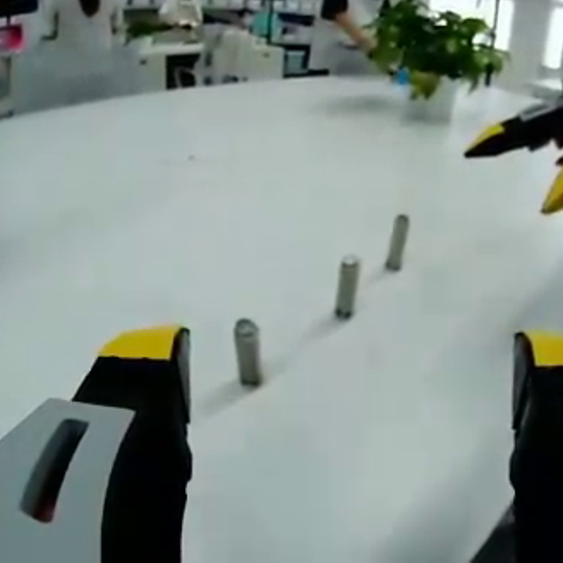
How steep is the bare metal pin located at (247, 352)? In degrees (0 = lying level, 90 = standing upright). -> 88 deg.
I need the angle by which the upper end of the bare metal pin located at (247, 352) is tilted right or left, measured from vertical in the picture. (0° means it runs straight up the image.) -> 5 deg left.
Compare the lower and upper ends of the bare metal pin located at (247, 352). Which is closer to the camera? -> Upper.
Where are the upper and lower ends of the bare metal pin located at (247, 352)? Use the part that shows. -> (245, 318) and (251, 385)
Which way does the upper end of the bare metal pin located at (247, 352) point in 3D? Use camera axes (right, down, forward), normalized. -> [0.03, -0.78, -0.63]
